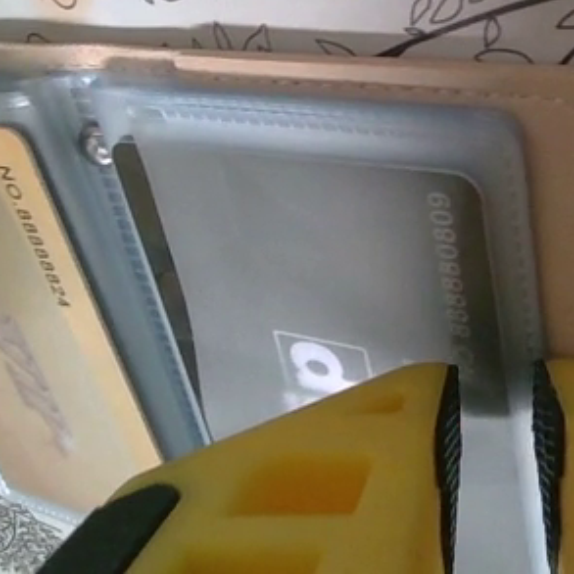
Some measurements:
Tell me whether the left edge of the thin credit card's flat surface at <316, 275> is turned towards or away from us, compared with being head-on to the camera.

Away from us

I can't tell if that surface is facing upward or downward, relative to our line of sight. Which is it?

Downward

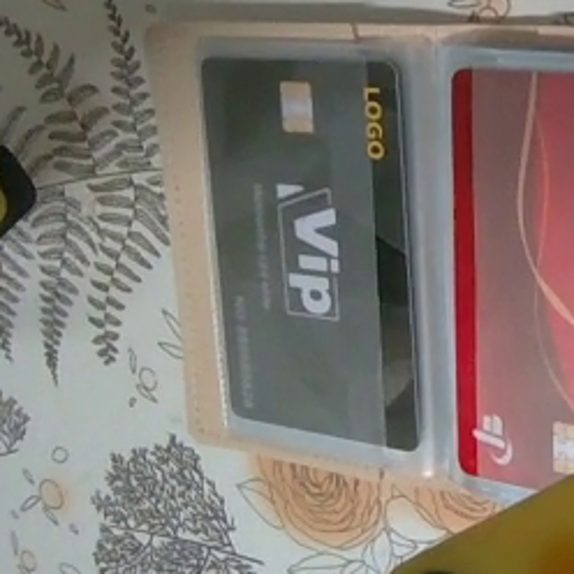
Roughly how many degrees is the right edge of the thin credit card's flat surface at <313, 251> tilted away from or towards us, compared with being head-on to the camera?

Towards us by 43 degrees

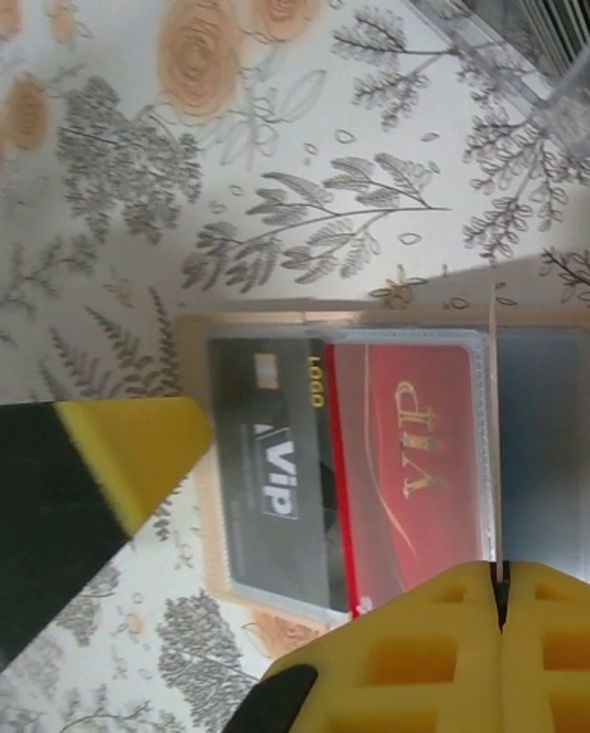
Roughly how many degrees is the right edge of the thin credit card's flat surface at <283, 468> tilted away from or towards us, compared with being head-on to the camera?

Towards us by 47 degrees

